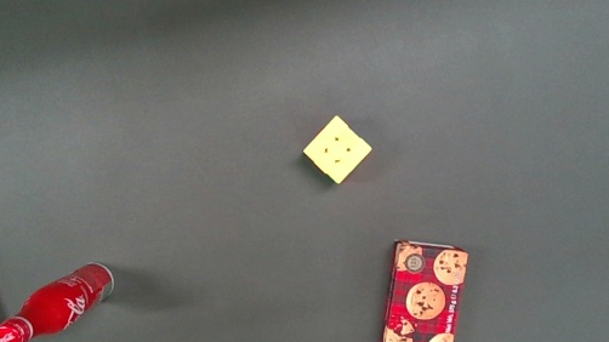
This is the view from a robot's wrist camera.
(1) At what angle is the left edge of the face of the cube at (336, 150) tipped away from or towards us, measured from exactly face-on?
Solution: 4 deg towards us
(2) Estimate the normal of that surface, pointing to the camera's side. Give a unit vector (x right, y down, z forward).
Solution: [0.00, 0.01, -1.00]
